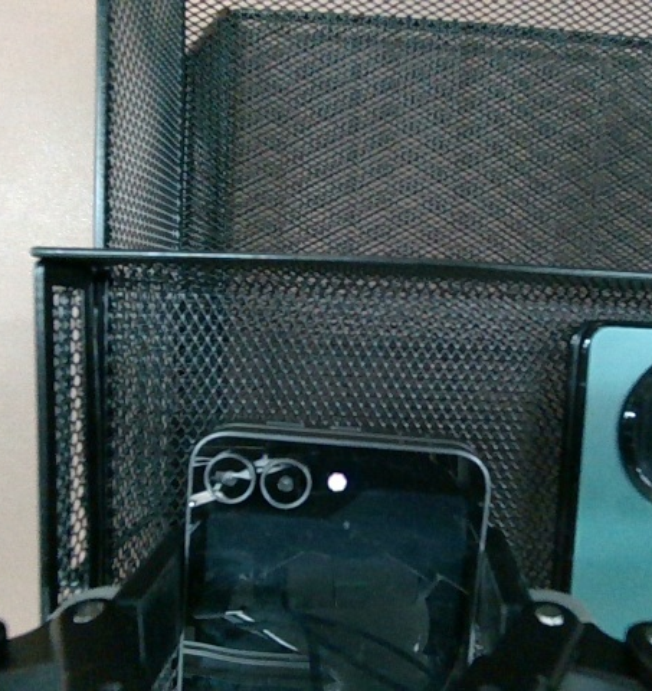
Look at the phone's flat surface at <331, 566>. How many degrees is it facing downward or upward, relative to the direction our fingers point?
3 degrees upward
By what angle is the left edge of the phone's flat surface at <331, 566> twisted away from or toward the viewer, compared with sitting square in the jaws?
1 degree toward the viewer
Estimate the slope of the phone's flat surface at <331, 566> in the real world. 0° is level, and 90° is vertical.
1 degree
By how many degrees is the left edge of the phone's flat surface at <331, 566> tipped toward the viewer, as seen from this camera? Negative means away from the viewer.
-3
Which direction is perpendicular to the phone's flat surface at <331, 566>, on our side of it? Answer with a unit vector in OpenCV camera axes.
x=-0.06, y=0.06, z=-1.00
